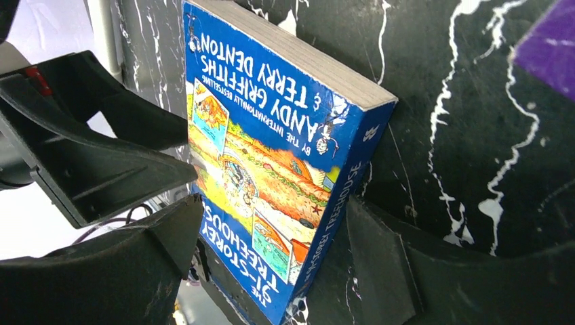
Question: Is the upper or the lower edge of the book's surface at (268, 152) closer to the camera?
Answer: The upper edge

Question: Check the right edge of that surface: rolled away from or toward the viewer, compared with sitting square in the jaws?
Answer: Toward the viewer

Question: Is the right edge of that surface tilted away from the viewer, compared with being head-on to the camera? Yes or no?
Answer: No

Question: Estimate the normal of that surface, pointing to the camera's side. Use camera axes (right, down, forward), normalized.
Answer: (-0.72, 0.33, -0.61)

